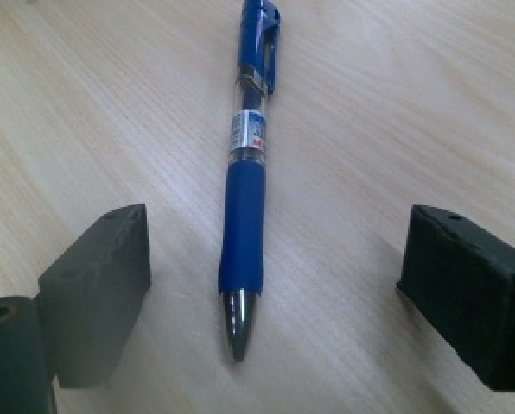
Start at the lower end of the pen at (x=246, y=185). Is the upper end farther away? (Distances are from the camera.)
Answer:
yes
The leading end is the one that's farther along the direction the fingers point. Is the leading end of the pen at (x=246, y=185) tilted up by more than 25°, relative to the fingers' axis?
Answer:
yes
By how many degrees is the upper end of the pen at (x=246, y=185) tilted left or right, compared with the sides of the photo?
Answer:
4° right
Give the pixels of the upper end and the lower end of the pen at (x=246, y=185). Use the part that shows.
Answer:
(x=259, y=0) and (x=233, y=361)
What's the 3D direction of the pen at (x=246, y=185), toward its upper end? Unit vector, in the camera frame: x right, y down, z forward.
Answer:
x=0.05, y=-0.87, z=0.49
